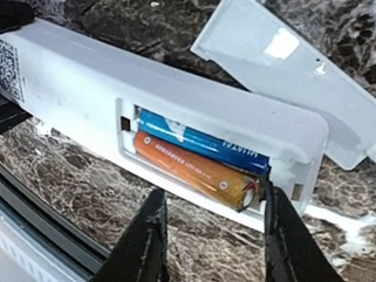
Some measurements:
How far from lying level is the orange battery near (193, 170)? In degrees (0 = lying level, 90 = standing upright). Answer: 2 degrees
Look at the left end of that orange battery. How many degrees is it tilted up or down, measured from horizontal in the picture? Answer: up by 26 degrees
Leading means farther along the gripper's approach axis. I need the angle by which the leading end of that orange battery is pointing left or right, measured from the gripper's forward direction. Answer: left by 60 degrees
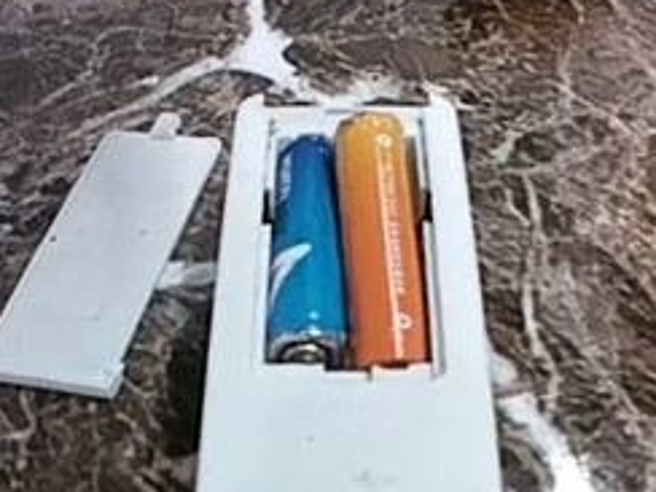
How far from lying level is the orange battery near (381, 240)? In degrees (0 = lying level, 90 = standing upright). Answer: 7 degrees
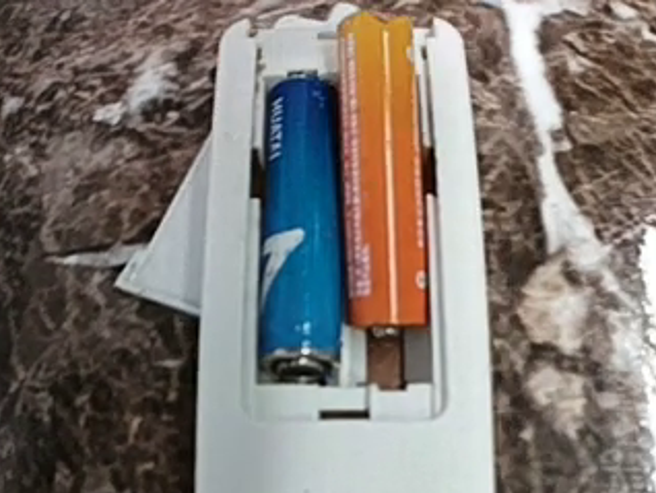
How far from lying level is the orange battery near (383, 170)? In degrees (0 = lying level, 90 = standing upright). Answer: 8 degrees
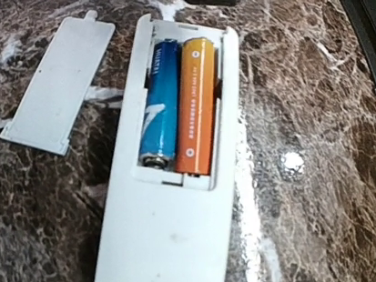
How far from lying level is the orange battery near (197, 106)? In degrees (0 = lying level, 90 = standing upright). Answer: 3 degrees
